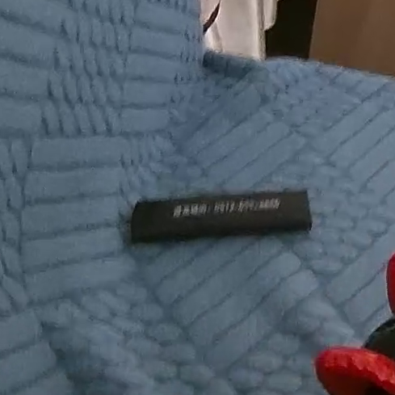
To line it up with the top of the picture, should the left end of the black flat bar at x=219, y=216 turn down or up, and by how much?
Turn it up by 4 deg
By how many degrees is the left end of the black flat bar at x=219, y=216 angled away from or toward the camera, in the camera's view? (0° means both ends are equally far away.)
0 deg
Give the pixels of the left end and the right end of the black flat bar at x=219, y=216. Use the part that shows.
x=127, y=223 and x=311, y=211
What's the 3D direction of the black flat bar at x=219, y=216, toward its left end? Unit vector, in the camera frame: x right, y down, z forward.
[-1.00, 0.05, 0.03]
